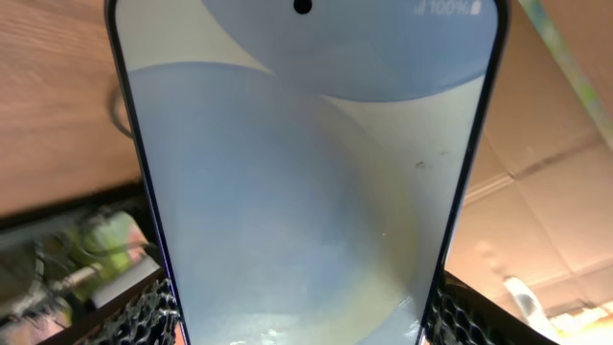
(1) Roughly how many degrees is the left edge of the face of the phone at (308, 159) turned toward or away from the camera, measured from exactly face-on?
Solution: 1° away from the camera
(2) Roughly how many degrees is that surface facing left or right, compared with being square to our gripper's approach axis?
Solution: 1° left
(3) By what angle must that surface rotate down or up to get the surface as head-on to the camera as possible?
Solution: Turn it 22° up
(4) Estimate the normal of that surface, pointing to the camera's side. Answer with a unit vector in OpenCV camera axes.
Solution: x=-0.03, y=0.41, z=-0.91
